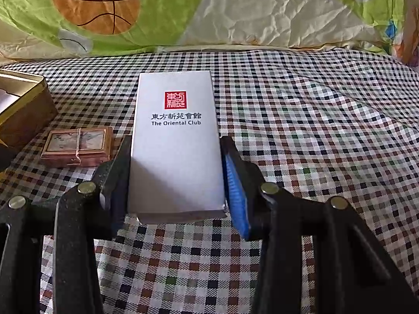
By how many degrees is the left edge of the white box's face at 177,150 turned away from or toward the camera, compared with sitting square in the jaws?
3 deg away.
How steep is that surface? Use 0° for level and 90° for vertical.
21 deg.
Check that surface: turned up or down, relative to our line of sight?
Up.
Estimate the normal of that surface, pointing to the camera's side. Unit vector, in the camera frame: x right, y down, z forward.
x=0.08, y=-0.36, z=-0.93
